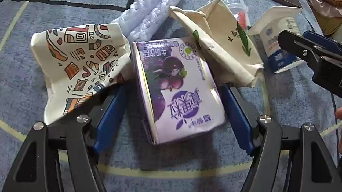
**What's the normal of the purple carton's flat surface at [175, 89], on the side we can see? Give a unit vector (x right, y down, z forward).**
x=0.20, y=-0.24, z=-0.95

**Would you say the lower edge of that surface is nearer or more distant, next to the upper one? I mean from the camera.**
nearer

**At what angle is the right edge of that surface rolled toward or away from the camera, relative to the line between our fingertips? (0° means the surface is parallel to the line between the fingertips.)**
away by 11 degrees

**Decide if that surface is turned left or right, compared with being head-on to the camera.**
right

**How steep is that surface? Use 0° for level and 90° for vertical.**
3 degrees

